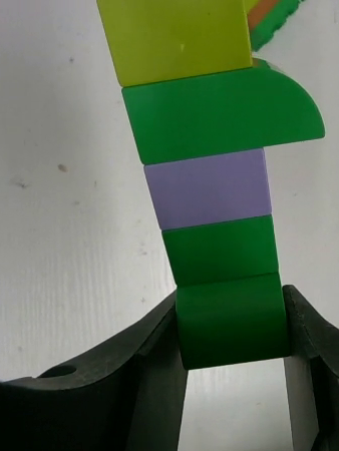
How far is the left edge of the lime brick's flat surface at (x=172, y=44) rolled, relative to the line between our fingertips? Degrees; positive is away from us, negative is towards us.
-2
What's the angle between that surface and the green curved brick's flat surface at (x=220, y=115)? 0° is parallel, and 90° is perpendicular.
6 deg
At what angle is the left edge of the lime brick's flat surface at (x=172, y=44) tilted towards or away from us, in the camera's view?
8 deg away
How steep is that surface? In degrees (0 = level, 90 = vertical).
31 deg
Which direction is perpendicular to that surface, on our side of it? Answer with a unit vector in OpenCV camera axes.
x=-0.14, y=0.45, z=-0.88
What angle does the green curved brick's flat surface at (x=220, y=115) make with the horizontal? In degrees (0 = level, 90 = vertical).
27 deg
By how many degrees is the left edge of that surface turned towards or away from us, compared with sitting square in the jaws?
2 deg towards
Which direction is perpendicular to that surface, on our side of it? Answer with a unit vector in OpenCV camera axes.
x=-0.15, y=0.35, z=-0.92
